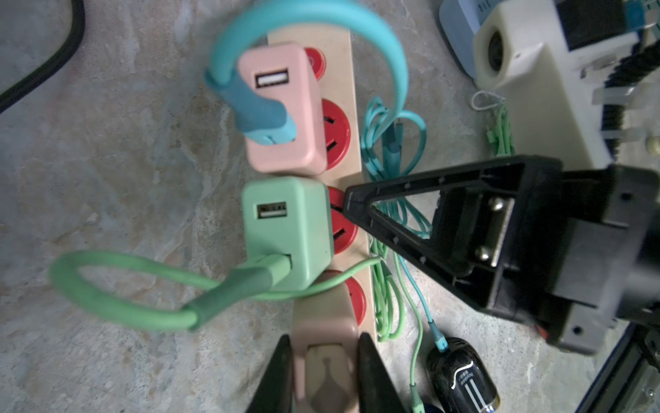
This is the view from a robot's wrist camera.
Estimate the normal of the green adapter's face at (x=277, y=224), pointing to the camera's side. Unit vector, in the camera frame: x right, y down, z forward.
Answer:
(-0.10, 0.01, -0.99)
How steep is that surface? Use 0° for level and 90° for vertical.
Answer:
20°
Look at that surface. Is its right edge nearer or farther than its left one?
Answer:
nearer
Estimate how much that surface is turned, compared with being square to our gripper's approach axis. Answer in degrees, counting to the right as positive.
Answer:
-7
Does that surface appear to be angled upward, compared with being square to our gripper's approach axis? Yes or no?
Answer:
yes
